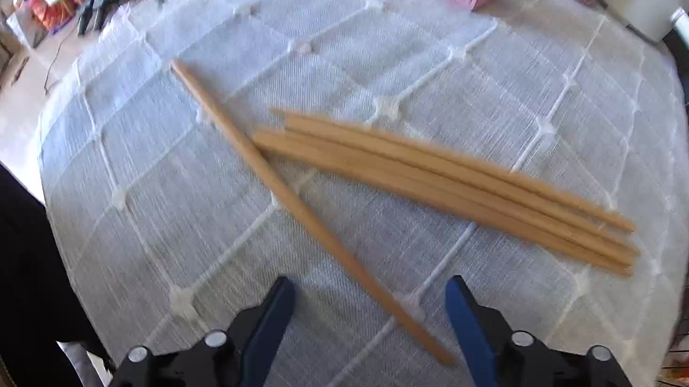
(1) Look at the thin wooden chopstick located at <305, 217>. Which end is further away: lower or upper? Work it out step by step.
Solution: Ends: upper <174, 59>; lower <452, 363>
Axis, lower to upper (right, down, forward): x=-0.68, y=-0.69, z=0.26
Result: The upper end.
